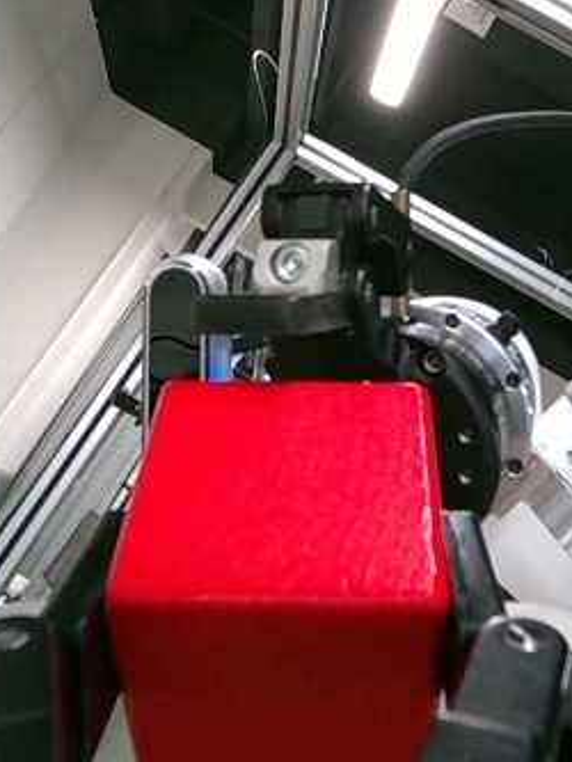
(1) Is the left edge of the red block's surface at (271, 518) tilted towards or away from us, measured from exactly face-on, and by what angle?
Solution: 2 degrees away
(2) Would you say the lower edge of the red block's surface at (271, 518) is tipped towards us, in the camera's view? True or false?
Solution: True
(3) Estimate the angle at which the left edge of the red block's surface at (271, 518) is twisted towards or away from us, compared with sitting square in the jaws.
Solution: 2 degrees towards
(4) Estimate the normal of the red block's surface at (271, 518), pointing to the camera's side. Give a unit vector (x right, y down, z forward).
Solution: x=-0.01, y=-0.79, z=-0.61
